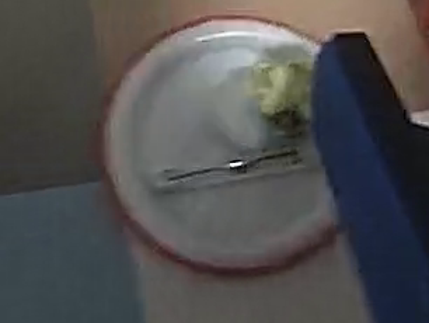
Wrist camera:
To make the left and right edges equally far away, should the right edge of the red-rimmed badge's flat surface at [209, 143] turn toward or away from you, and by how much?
turn it toward me by 7 deg

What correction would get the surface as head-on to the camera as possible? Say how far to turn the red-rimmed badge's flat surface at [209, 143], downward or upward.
turn it down by 10 deg

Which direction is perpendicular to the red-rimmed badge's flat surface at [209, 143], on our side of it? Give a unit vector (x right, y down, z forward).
[0.12, -0.15, -0.98]

